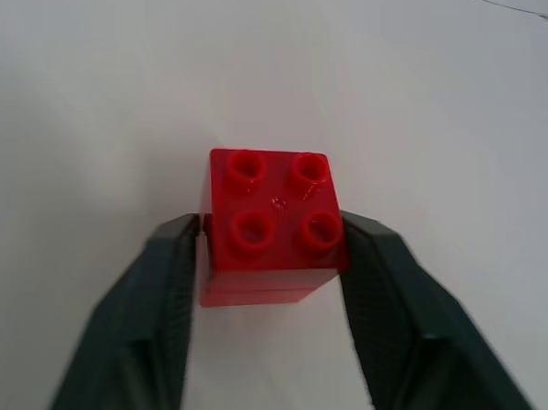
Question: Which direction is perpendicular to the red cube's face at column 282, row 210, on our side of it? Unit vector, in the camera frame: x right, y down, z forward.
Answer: (0.22, -0.41, -0.89)

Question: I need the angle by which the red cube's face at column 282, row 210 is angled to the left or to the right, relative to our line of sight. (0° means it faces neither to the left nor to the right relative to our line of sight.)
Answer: To the right by 15°.

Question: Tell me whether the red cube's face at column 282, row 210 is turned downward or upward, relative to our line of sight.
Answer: Upward.

